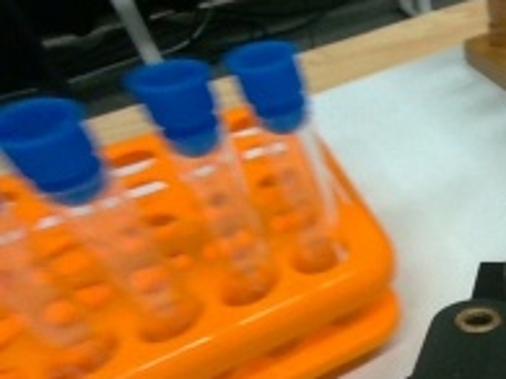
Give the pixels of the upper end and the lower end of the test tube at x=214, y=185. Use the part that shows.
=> x=162, y=61 and x=262, y=298
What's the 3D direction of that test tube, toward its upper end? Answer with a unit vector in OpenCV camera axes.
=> (-0.23, -0.73, -0.64)
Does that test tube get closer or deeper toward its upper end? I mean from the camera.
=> Closer
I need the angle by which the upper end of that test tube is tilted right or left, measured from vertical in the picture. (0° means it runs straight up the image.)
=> Left by 23°
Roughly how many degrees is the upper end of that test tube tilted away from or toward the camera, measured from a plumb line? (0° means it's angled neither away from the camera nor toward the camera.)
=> Toward by 4°
